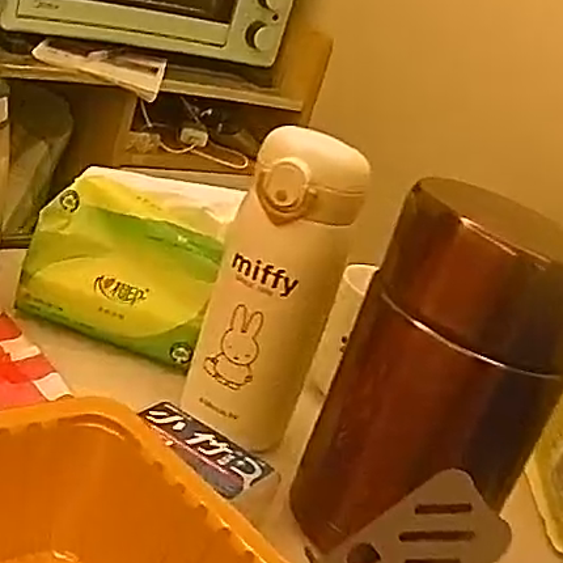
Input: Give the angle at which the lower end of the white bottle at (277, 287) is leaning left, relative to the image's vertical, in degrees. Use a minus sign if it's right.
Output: 17
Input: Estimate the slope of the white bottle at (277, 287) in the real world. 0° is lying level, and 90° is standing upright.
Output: 88 deg.
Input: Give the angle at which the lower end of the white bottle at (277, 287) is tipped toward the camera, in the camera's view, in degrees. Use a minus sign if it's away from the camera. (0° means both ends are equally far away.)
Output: -21
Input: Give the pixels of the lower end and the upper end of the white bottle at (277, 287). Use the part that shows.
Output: (228, 441) and (324, 133)
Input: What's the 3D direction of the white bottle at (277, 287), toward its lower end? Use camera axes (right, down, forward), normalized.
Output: x=-0.29, y=0.90, z=0.34
